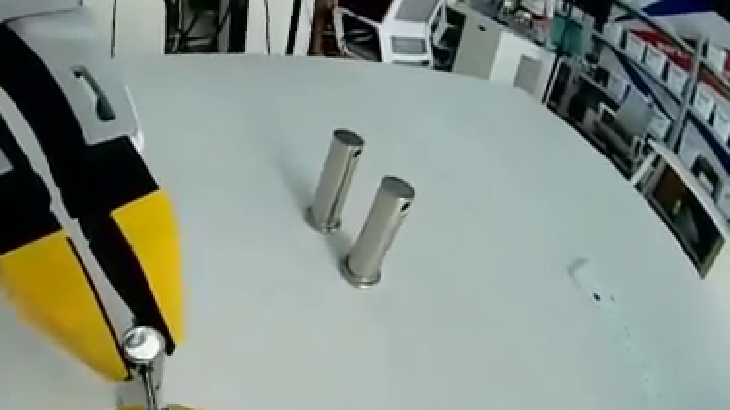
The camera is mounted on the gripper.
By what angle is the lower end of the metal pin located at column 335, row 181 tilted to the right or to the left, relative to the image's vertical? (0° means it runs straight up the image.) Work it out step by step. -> Ends: lower column 318, row 231; upper column 349, row 130
Result: 17° left
